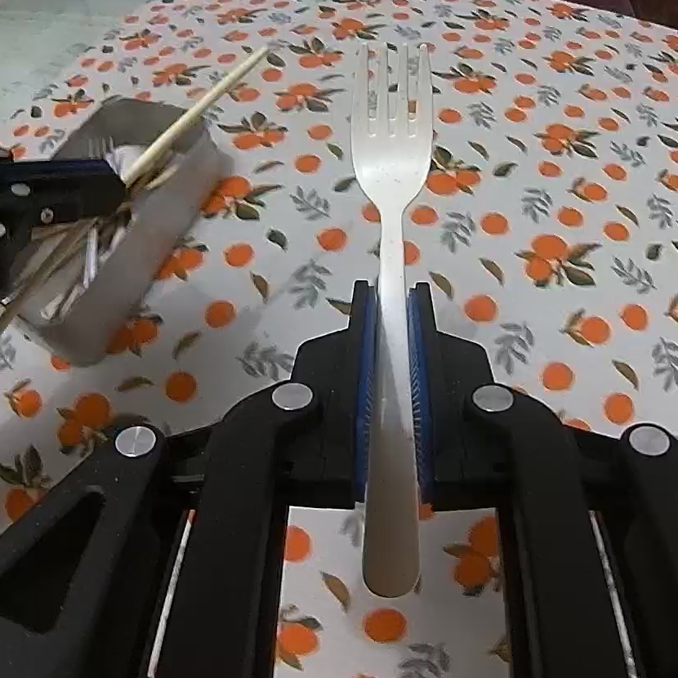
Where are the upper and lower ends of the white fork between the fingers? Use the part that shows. (386, 42) and (397, 596)
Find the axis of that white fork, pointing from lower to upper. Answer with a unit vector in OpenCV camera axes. [0.04, -0.92, 0.39]
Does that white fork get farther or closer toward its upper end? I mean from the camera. farther
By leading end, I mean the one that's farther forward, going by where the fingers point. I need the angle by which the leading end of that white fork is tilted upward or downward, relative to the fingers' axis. 34° up
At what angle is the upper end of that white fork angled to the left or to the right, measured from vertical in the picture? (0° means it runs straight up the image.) 1° left
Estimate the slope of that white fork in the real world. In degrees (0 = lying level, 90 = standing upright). 3°
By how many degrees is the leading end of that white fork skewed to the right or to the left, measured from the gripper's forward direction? 1° left
